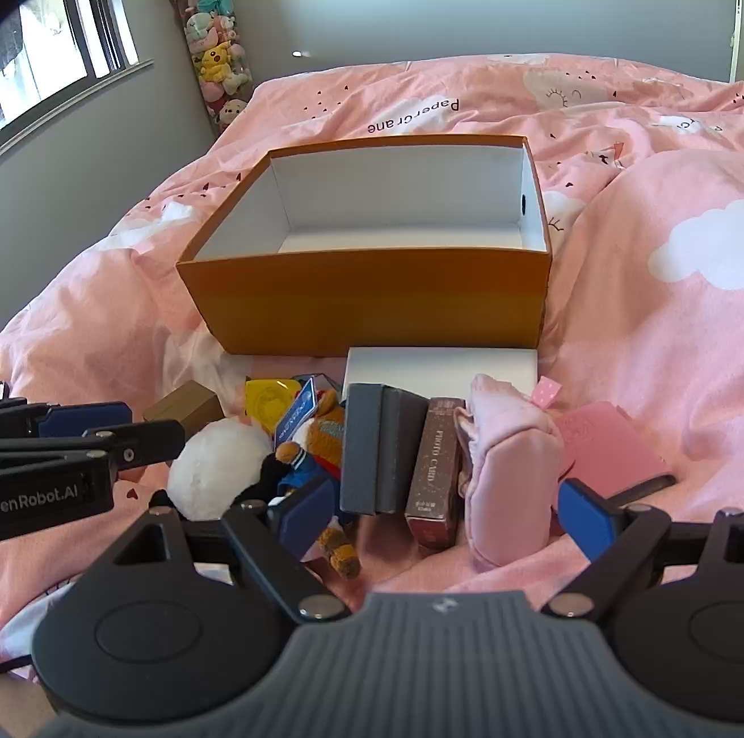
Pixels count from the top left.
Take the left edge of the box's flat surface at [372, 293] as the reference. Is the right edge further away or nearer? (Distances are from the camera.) Nearer.
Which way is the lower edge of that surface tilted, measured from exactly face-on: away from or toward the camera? Away.
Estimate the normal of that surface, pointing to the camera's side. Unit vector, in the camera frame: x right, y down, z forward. x=-0.19, y=0.76, z=-0.62
